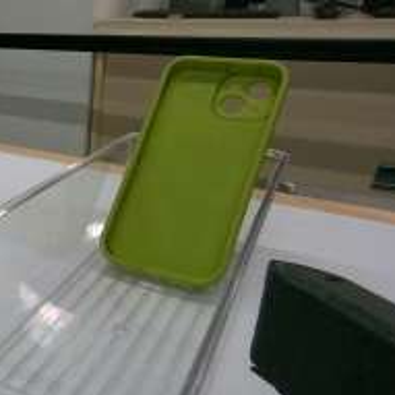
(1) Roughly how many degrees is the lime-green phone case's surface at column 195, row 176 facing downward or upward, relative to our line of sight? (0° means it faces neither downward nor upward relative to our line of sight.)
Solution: Upward by 27 degrees
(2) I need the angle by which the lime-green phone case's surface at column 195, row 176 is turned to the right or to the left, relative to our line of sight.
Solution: To the left by 2 degrees
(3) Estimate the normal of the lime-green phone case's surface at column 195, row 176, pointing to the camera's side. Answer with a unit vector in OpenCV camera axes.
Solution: (-0.02, -0.42, -0.91)
